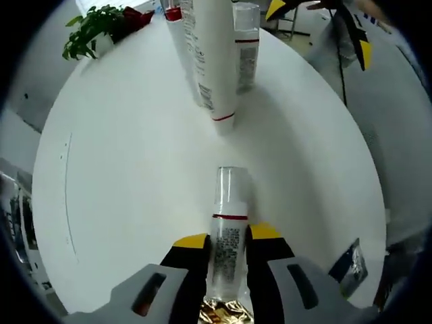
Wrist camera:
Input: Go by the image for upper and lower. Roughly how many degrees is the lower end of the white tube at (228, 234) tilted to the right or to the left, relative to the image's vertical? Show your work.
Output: Ends: lower (222, 300); upper (233, 167)
Result: Left by 5°
